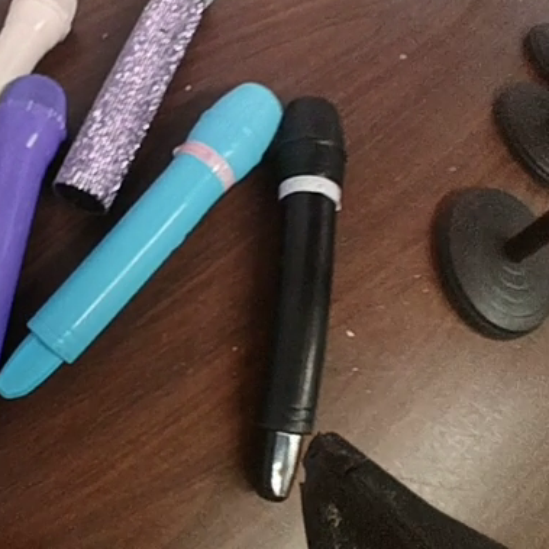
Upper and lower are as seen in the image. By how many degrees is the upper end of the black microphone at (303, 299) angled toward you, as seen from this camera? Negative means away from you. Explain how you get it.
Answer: Ends: upper (309, 97); lower (275, 500)
Axis, lower to upper (right, down, forward): [0.08, -0.95, 0.30]
Result: -18
